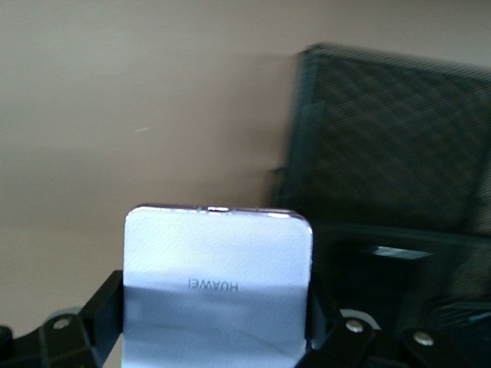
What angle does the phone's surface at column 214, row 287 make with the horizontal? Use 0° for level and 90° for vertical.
12 degrees
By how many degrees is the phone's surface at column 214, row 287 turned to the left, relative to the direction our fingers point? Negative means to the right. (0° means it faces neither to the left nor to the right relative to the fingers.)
4
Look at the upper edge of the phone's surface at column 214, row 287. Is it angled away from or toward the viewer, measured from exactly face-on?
toward
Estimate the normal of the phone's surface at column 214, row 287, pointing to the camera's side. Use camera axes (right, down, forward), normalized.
[-0.06, 0.09, -0.99]
